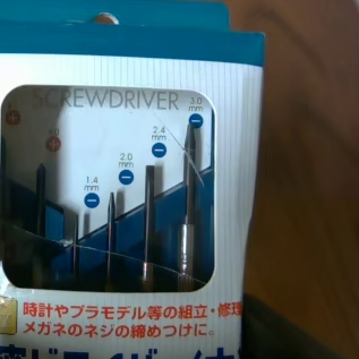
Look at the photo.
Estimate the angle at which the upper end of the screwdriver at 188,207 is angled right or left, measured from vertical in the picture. 3 degrees right
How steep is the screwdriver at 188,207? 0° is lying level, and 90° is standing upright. 4 degrees
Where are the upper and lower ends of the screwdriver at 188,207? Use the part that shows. 192,123 and 184,292
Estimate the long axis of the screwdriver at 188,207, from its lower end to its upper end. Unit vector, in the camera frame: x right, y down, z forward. x=0.04, y=-0.99, z=0.11
